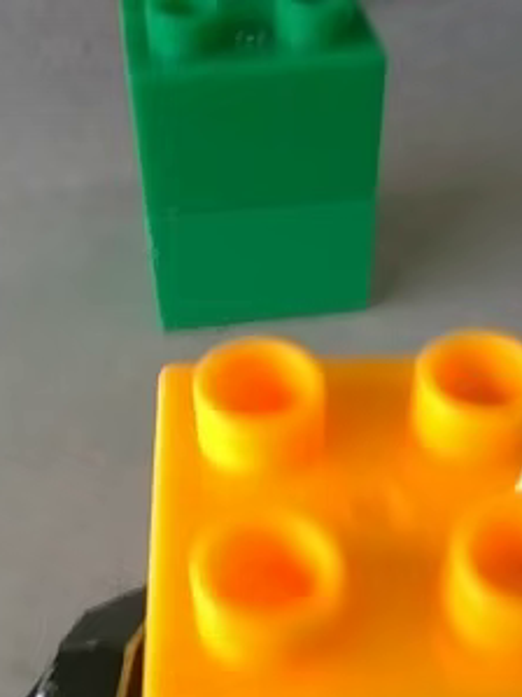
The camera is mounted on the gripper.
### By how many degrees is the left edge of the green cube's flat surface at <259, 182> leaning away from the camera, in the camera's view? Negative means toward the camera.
-9

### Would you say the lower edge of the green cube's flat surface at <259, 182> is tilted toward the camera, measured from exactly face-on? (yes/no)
no

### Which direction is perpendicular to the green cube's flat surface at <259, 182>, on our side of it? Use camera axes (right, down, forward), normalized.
x=0.13, y=0.65, z=-0.75

